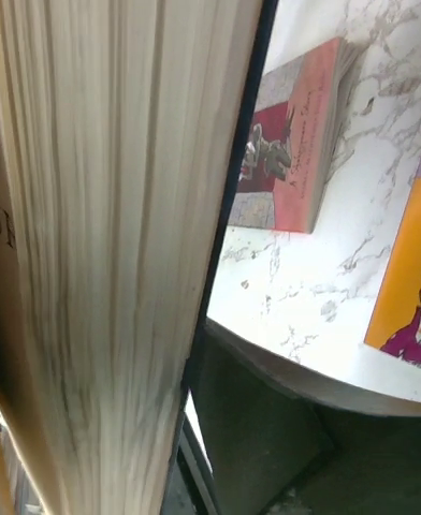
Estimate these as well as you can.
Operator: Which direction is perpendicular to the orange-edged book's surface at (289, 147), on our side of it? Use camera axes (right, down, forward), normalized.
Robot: (-0.89, -0.10, -0.44)
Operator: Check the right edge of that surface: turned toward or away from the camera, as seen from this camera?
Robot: toward
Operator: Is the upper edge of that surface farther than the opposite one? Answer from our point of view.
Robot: yep
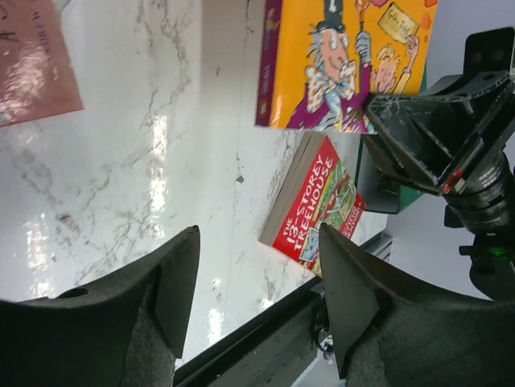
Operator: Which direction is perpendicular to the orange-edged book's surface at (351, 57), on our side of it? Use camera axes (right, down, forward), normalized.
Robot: (0.54, 0.28, -0.80)
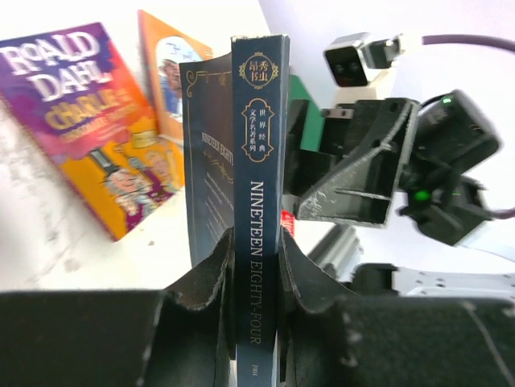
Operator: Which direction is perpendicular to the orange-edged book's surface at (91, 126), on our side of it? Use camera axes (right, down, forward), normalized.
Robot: (0.74, -0.22, -0.63)
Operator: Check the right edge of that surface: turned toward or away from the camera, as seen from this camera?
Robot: away
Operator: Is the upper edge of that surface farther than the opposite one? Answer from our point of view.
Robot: yep
